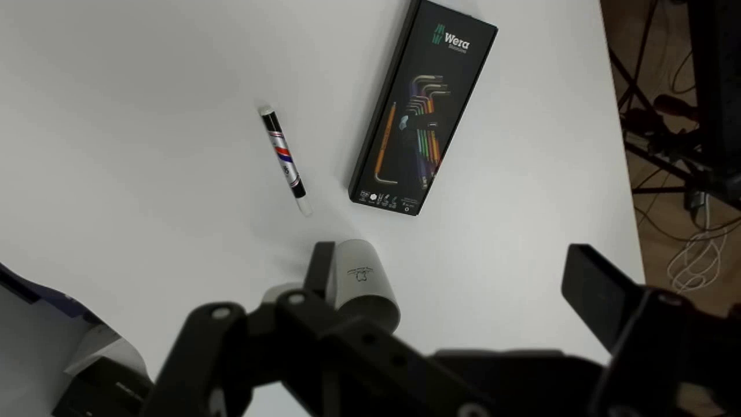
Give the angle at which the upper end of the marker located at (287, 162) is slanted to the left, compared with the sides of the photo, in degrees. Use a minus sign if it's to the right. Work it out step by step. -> Ends: upper (264, 106); lower (308, 216)
Result: 22
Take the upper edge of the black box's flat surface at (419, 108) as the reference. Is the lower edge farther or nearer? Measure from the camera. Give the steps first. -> Normal (right, down, forward): (0.14, 0.48, -0.87)
Result: Farther
